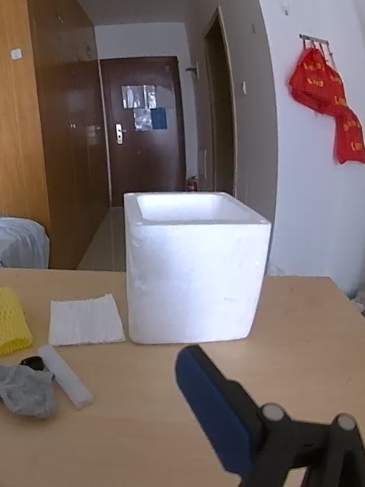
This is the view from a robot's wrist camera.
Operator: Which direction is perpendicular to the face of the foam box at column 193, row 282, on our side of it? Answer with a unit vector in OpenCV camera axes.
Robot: (0.20, 0.35, -0.92)
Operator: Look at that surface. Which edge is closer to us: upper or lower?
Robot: the upper edge
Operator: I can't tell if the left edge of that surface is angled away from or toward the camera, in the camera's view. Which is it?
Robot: toward the camera
